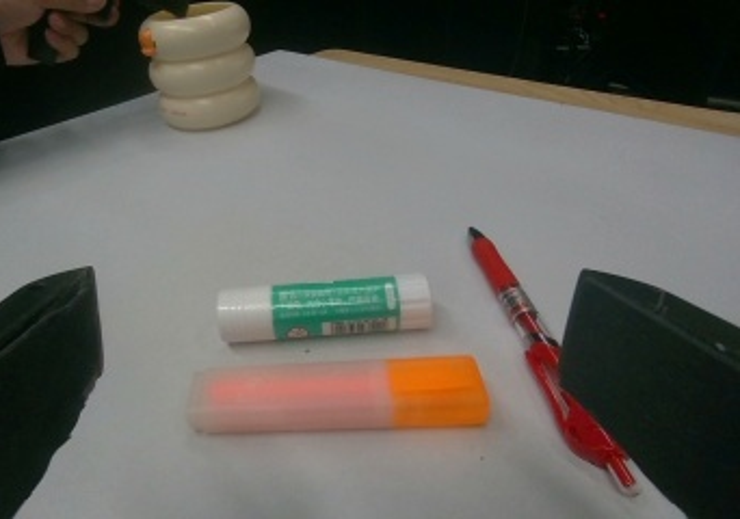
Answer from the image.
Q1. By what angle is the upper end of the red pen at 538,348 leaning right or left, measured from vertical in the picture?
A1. Left by 27 degrees.

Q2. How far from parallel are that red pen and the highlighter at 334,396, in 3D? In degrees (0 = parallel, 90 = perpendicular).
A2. 89 degrees.

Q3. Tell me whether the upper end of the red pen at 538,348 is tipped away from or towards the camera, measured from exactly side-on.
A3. Away.

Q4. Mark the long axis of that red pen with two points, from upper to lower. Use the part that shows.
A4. 474,226 and 615,499

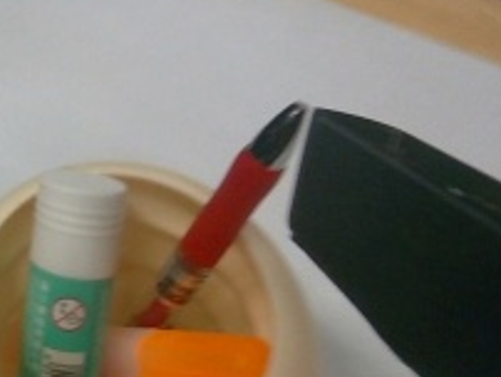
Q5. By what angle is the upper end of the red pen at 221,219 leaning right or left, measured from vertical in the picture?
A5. Right by 34 degrees.

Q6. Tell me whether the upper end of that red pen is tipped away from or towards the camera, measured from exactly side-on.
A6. Towards.

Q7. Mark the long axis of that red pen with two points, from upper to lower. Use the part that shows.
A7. 299,103 and 143,332

